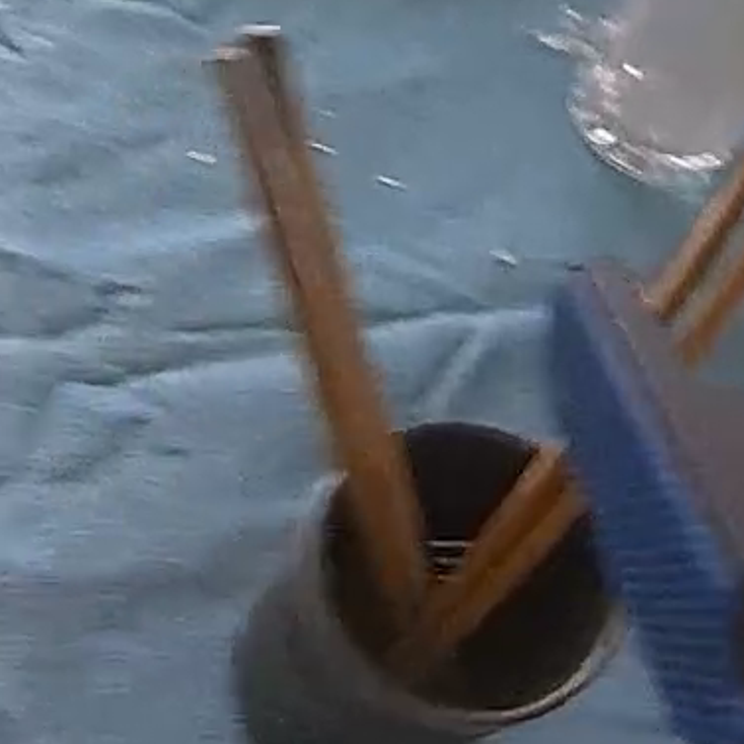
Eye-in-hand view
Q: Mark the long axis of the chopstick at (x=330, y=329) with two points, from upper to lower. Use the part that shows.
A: (x=240, y=32) and (x=420, y=624)
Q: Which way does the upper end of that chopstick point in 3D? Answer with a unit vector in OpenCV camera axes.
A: [-0.21, -0.73, -0.65]
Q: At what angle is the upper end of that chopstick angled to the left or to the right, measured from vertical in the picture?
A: 17° to the left
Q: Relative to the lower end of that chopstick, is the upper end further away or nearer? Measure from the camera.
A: nearer
